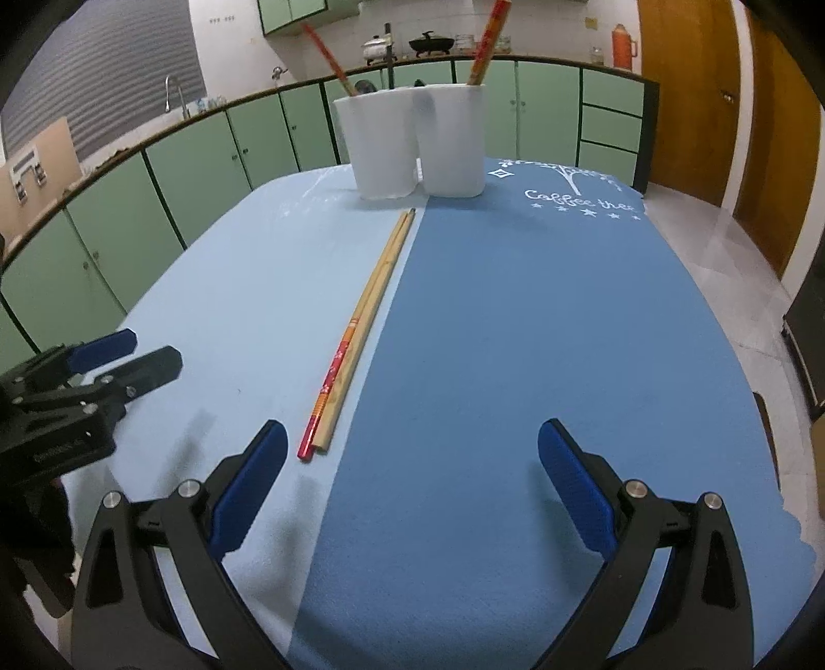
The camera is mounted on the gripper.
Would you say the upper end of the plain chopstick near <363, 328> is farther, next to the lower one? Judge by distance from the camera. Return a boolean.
True
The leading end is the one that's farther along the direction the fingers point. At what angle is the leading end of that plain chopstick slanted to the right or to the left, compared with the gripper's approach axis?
12° to the right
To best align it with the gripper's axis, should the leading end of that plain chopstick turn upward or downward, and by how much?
Turn it 33° downward
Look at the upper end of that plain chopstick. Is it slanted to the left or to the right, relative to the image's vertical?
To the right
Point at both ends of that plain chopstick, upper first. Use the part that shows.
<414, 209> and <318, 450>
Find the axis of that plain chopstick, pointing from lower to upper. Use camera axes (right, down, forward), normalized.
[0.18, -0.73, 0.66]
